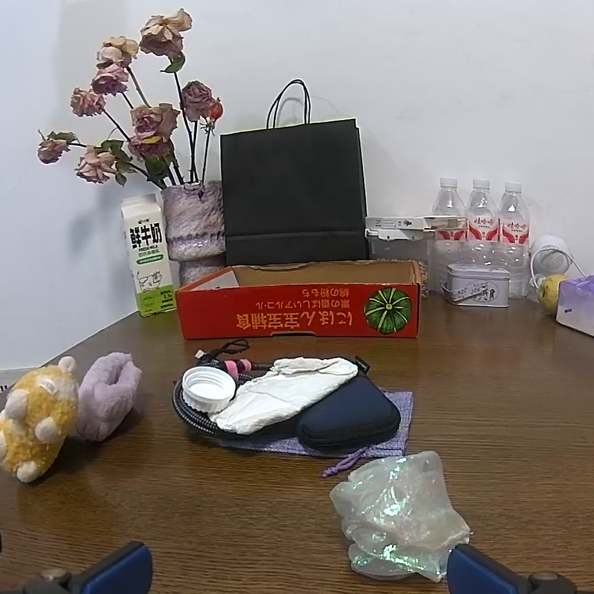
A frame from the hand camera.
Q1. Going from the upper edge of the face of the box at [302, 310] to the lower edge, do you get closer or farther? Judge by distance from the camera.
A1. farther

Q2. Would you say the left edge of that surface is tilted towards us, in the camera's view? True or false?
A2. false

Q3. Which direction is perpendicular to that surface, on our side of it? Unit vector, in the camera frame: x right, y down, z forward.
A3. [-0.21, 0.25, -0.94]

